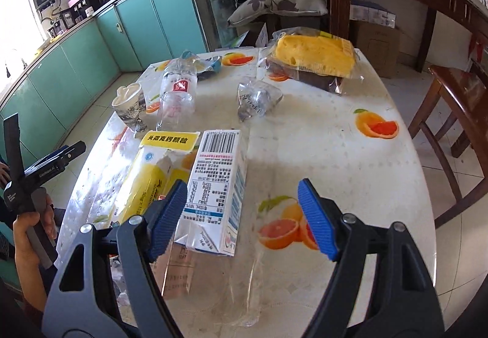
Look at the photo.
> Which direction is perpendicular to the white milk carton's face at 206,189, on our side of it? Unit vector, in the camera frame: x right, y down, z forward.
x=-0.14, y=-0.47, z=-0.87
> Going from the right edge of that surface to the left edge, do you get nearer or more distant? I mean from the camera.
More distant
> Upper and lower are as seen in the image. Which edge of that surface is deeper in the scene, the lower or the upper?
Upper
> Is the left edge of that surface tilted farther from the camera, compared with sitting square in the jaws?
Yes
